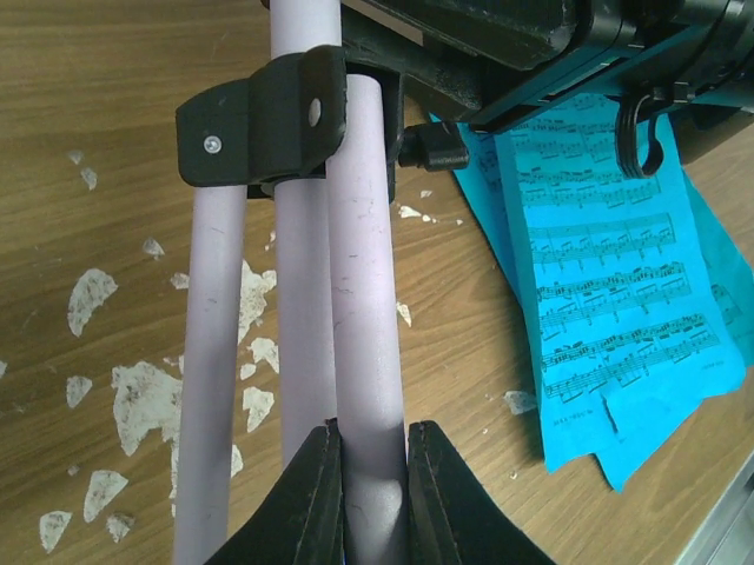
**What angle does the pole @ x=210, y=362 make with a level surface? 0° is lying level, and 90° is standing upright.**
11°

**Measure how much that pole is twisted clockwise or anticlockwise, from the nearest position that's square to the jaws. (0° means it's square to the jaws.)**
2° clockwise

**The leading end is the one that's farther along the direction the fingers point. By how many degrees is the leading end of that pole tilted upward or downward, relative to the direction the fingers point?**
59° upward

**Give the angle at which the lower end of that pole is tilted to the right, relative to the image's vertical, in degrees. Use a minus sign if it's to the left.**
-3

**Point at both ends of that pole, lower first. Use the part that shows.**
x=201, y=563 and x=219, y=183

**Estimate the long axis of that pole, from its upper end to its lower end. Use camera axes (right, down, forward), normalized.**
x=-0.02, y=0.99, z=-0.10

